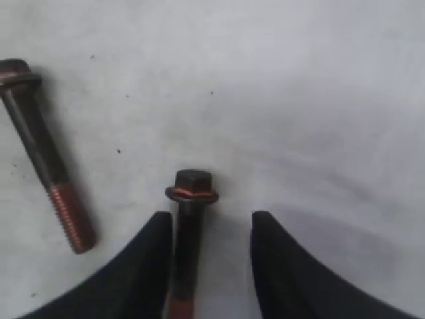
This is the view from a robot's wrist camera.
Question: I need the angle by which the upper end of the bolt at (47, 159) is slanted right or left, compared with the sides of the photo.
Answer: 23 deg left

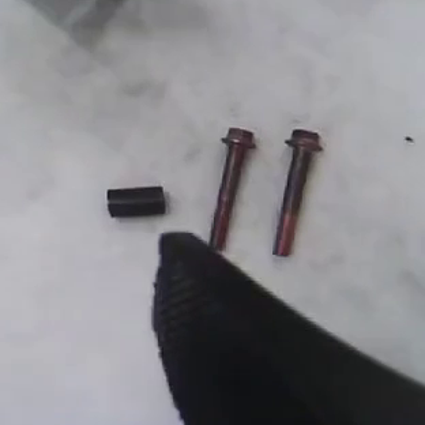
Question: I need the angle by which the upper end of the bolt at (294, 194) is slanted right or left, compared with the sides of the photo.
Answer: 12 deg right

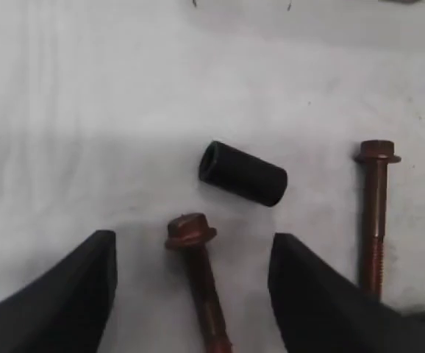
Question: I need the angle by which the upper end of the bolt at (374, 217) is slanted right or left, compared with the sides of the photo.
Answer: 3 deg right

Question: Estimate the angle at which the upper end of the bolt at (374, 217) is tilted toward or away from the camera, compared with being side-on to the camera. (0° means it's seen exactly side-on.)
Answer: 1 deg away

